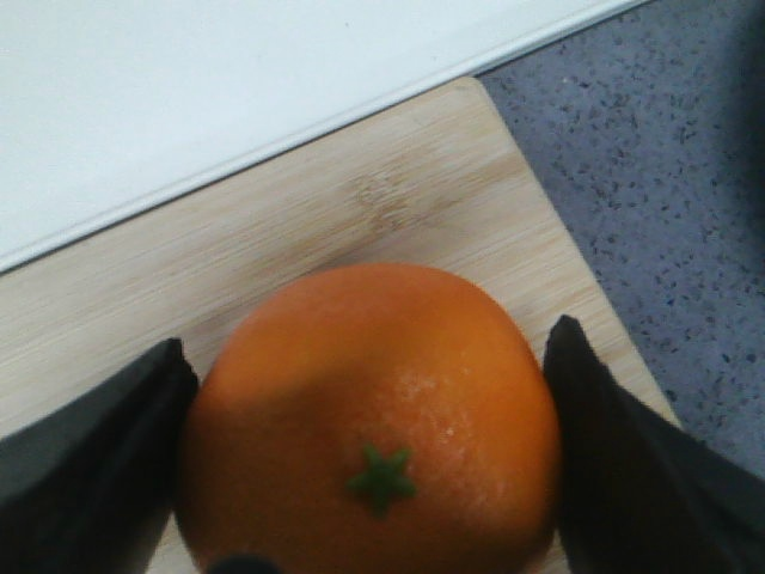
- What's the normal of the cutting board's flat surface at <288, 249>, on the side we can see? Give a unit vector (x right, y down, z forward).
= [0.04, -0.20, -0.98]
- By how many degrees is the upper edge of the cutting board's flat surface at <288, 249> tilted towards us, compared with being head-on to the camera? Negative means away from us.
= -15
